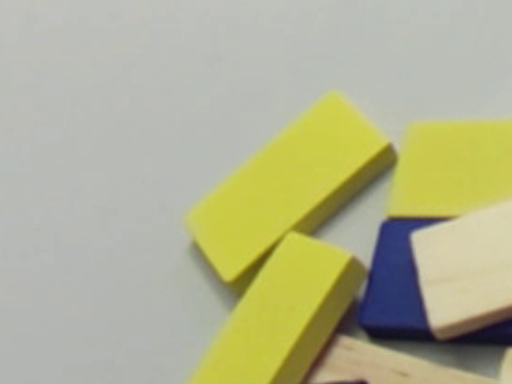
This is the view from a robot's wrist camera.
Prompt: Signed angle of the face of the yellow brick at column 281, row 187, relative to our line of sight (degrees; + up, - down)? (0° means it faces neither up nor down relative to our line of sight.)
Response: 35

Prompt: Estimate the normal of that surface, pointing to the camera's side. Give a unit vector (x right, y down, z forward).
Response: x=-0.43, y=-0.52, z=-0.74

